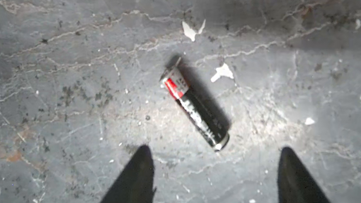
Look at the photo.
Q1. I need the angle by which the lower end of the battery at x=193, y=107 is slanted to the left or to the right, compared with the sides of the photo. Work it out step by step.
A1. Ends: lower x=224, y=146; upper x=165, y=70
Result: To the right by 38 degrees.

